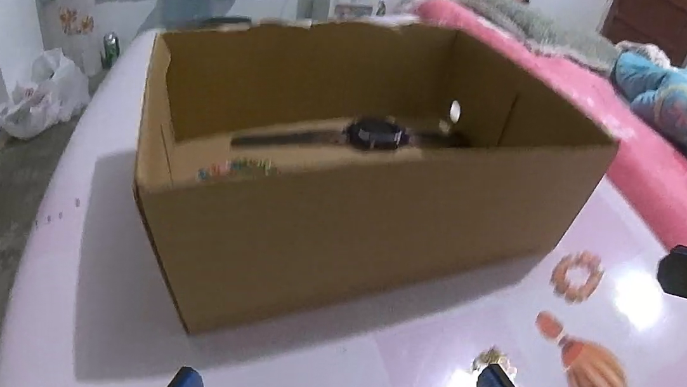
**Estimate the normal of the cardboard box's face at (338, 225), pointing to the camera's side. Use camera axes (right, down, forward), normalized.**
x=0.33, y=0.67, z=-0.67

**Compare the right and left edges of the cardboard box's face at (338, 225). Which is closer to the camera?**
left

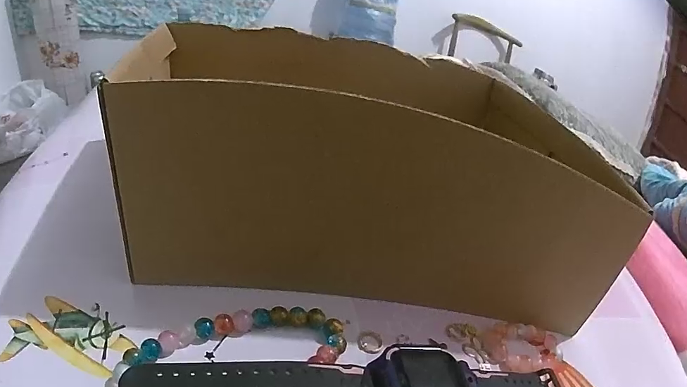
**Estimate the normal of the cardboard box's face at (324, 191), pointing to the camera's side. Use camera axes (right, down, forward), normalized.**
x=0.16, y=0.53, z=-0.84

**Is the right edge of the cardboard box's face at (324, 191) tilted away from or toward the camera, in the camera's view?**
away

